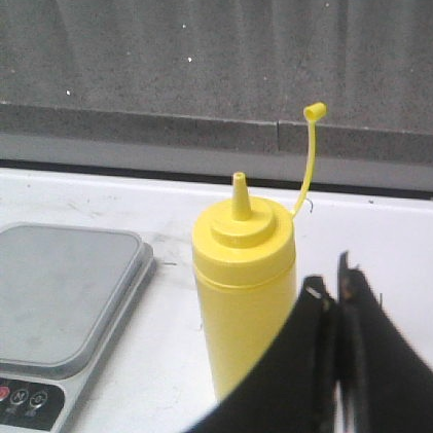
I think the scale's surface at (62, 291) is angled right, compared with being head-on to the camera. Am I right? Nope
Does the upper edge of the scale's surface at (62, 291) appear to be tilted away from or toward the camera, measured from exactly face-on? Away
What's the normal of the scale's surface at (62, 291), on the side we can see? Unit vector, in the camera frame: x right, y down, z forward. [-0.08, -0.76, -0.65]
